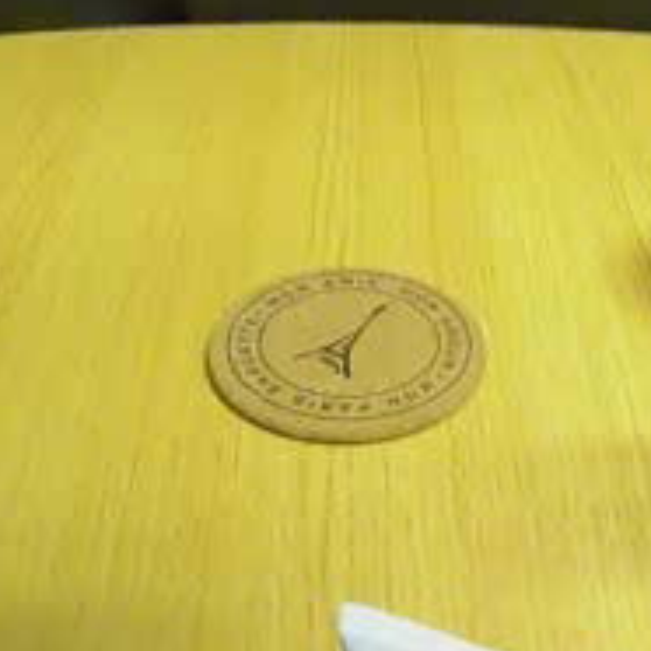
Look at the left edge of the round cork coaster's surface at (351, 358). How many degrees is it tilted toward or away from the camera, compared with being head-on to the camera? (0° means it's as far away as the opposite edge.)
0°
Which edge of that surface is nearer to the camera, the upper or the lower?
lower
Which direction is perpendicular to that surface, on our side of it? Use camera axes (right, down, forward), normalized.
x=-0.01, y=-0.76, z=-0.65
